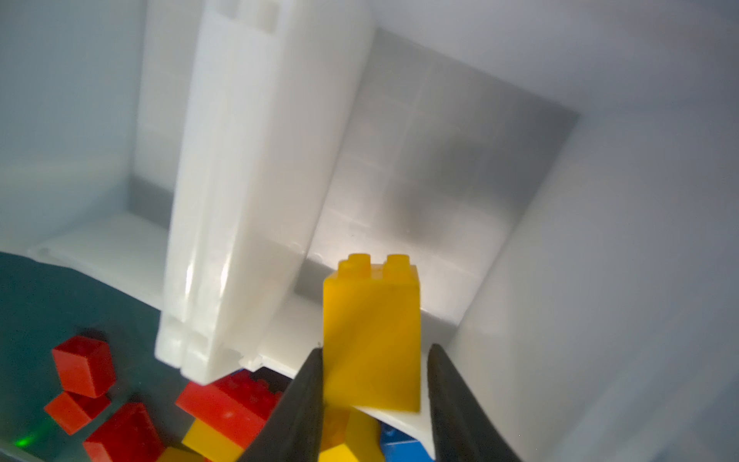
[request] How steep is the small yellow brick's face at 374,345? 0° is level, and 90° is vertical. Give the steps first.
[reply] Normal (right, down, forward): [-0.07, 0.09, -0.99]
Up: [-0.17, 0.33, -0.93]
Result: 15 degrees
